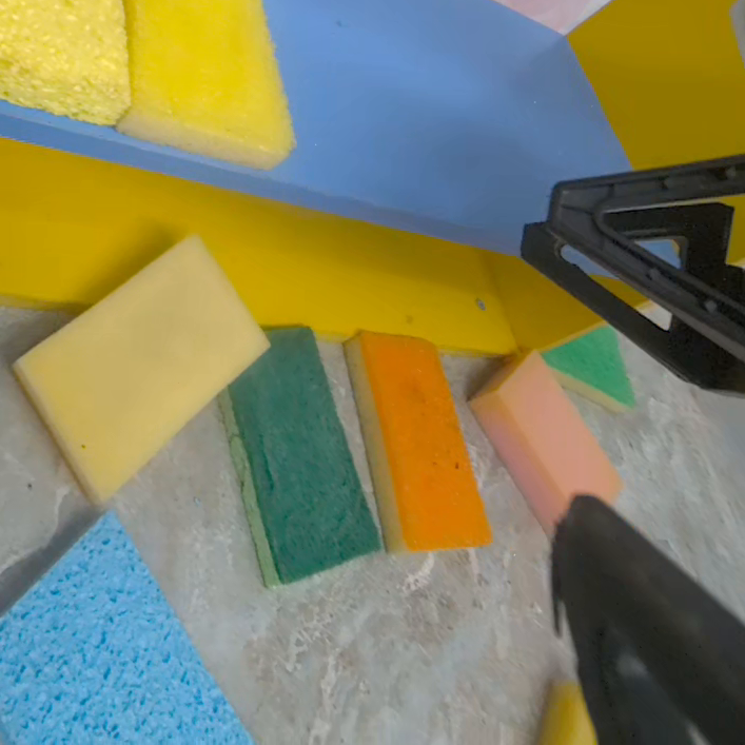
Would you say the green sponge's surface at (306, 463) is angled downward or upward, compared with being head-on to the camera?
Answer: up
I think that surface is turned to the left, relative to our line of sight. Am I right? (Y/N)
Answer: N
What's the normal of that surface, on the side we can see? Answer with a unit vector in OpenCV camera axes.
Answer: [0.67, -0.35, -0.65]
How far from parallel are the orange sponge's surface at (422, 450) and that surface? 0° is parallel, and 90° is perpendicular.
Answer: 2°
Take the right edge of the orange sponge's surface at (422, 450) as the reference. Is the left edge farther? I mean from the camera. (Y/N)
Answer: N
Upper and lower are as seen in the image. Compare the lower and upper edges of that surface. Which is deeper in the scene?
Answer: upper
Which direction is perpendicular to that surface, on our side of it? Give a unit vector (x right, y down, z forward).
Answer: [0.64, -0.34, -0.69]
